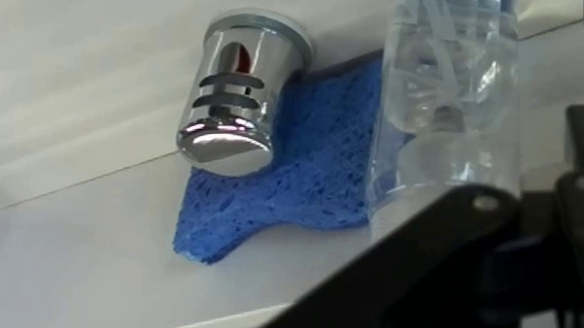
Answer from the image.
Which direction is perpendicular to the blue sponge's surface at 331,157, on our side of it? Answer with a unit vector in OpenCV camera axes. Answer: (-0.60, -0.48, -0.64)
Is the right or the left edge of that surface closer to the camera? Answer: The right edge.
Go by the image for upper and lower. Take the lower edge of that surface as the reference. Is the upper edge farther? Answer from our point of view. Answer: Yes.
